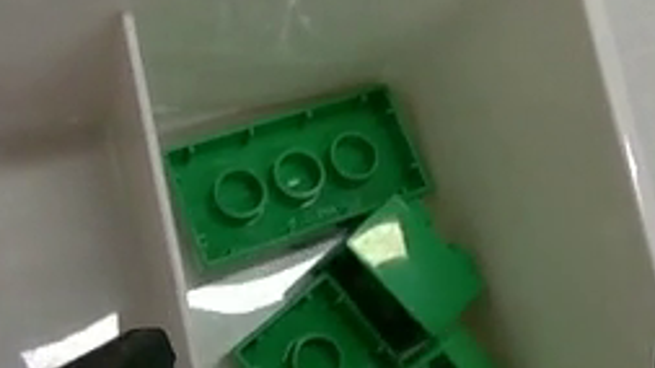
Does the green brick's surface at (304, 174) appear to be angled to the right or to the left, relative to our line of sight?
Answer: right
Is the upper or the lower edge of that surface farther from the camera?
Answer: the upper edge
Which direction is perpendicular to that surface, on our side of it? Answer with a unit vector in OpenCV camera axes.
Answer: (0.23, -0.26, -0.94)
